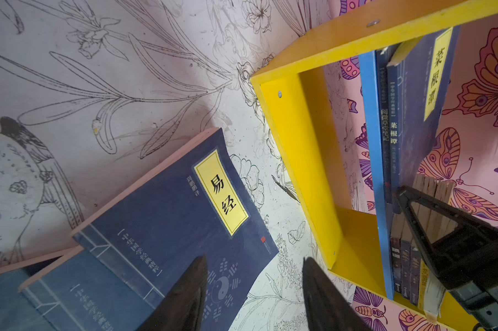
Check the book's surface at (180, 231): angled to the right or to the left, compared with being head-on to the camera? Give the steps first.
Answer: Normal (right, down, forward): x=0.76, y=0.05, z=-0.65
Result: Right.
